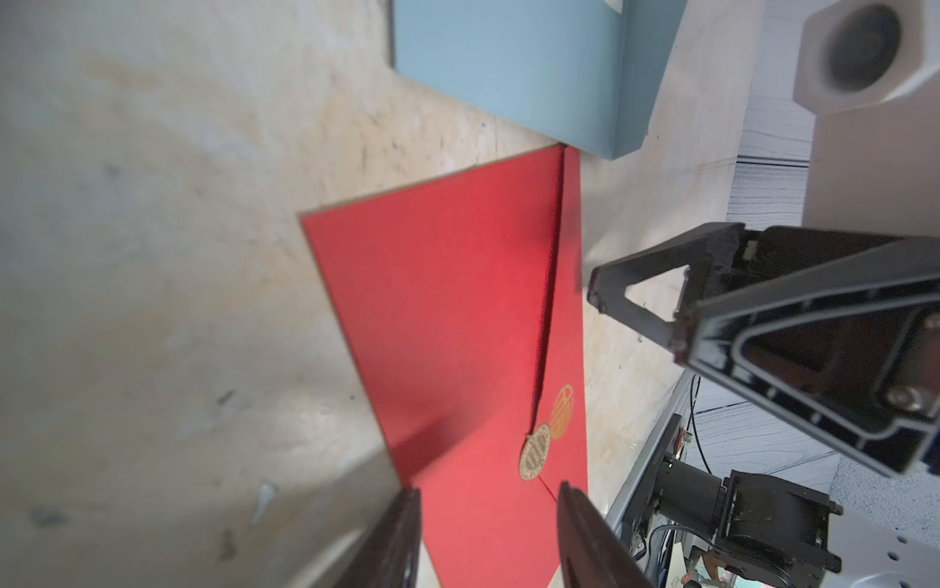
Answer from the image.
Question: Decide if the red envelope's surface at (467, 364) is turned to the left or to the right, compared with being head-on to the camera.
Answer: Right

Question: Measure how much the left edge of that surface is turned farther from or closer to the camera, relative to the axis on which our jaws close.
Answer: 48° closer

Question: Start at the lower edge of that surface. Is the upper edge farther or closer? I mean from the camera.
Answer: Closer

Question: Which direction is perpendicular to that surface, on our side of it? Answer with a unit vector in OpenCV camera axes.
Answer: x=0.72, y=0.18, z=-0.67

